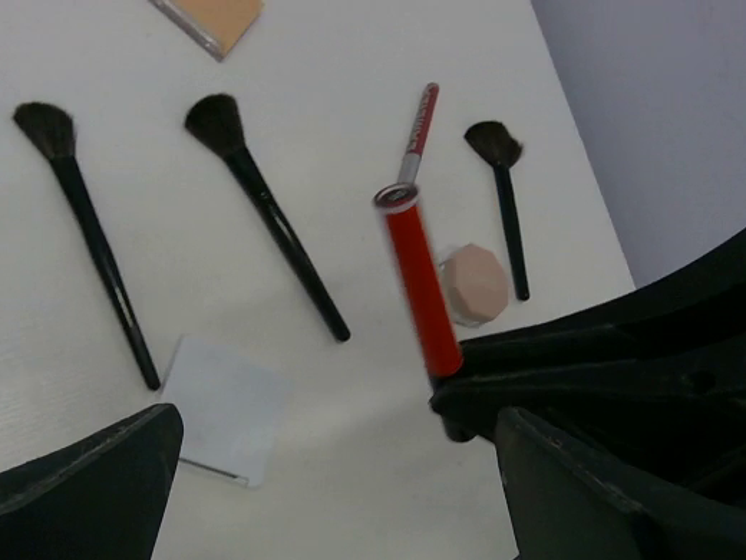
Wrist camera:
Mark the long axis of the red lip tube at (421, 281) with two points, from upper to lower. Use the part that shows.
(393, 184) and (447, 376)
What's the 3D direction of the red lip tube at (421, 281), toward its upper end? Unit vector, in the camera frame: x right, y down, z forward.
(-0.27, -0.76, -0.58)
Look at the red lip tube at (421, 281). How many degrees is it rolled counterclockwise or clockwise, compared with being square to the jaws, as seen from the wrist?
17° CCW
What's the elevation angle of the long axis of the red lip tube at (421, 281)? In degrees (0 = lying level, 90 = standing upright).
31°
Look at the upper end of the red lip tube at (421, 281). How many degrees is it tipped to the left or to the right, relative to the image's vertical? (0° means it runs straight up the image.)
16° left
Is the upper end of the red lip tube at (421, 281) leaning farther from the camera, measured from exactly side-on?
no
